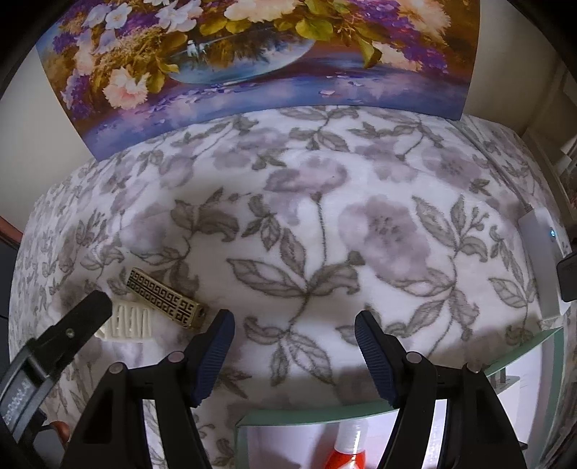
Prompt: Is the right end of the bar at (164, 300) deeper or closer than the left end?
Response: Closer.

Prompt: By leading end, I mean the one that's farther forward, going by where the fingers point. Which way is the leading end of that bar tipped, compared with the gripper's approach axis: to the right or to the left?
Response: Left.

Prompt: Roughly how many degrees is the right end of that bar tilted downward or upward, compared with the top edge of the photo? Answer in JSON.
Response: {"direction": "down", "degrees": 33}

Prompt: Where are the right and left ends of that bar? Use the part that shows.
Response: (202, 323) and (127, 275)

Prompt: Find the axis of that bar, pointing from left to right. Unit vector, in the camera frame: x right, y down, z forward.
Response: x=0.92, y=0.28, z=-0.27

